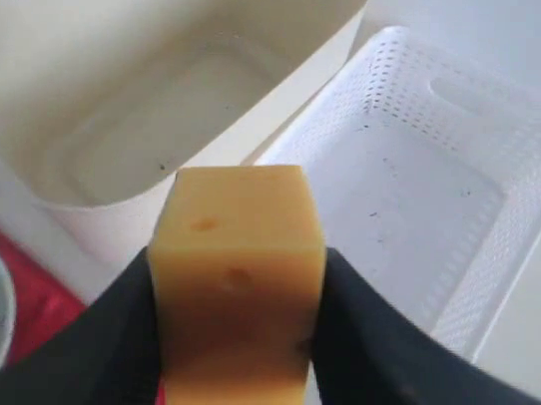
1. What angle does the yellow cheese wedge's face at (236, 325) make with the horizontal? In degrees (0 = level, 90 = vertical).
63 deg
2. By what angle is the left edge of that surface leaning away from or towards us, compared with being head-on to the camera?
towards by 4 deg
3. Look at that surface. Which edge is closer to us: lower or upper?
upper
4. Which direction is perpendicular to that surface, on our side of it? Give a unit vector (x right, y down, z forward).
(0.10, 0.58, -0.81)
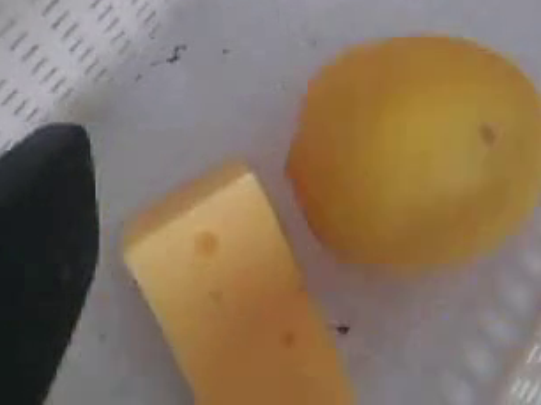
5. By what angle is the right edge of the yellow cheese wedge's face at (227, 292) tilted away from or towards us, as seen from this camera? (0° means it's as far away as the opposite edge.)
away by 14 deg
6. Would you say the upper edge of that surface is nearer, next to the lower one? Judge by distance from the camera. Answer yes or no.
yes
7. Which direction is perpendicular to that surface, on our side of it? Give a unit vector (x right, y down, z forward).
(0.26, 0.34, -0.91)
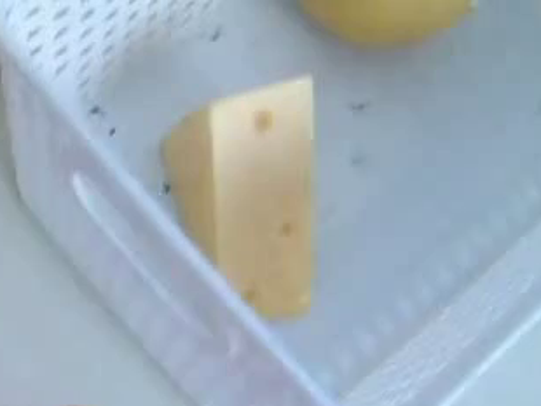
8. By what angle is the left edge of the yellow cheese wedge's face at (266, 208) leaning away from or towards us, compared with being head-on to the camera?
towards by 24 deg
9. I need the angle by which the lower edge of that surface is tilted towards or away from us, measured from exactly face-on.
away by 11 deg
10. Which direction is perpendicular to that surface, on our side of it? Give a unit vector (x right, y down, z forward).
(0.41, 0.17, -0.90)
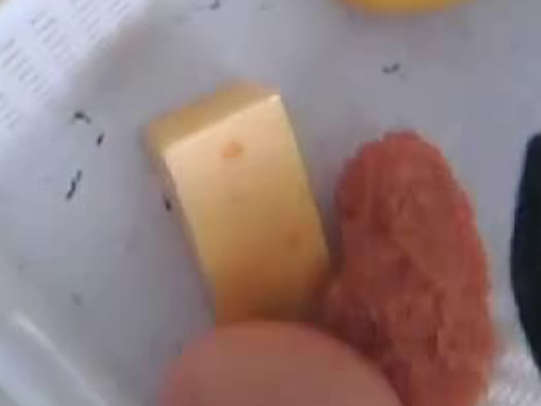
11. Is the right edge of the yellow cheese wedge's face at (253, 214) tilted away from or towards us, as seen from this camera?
away
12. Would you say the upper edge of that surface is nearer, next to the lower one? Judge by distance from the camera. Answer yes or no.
yes
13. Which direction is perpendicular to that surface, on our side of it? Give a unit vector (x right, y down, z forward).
(0.30, 0.41, -0.86)
